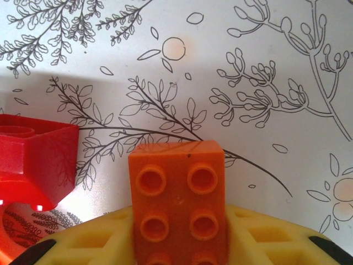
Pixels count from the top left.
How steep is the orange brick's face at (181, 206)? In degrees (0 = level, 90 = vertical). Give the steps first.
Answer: Normal (right, down, forward): (0.00, 0.13, -0.99)
Up: (-0.02, 0.15, -0.99)
Result: 2°
